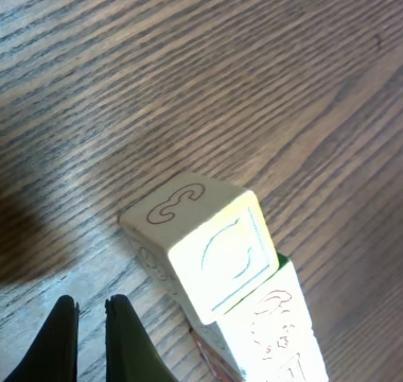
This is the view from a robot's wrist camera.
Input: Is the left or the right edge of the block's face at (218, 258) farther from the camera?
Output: Right
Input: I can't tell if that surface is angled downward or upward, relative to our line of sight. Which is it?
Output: Down
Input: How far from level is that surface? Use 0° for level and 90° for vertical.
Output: 1°
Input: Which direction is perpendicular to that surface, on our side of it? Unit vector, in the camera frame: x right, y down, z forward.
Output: x=0.59, y=0.22, z=-0.77
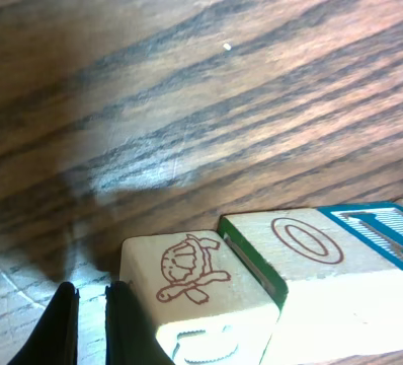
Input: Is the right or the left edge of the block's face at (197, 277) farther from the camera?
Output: Right
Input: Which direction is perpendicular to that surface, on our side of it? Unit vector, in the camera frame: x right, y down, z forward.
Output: x=0.16, y=-0.87, z=-0.46
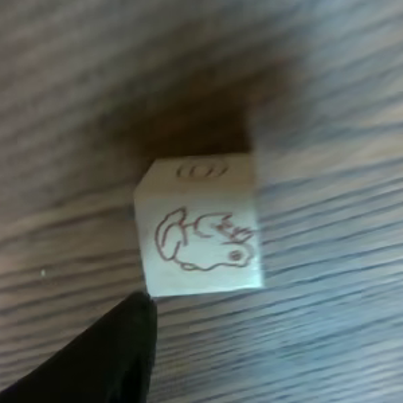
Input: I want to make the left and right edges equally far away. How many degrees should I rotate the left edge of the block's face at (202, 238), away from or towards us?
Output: Turn it towards us by 7°
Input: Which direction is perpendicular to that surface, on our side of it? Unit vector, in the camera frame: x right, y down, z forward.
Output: x=-0.12, y=0.35, z=-0.93
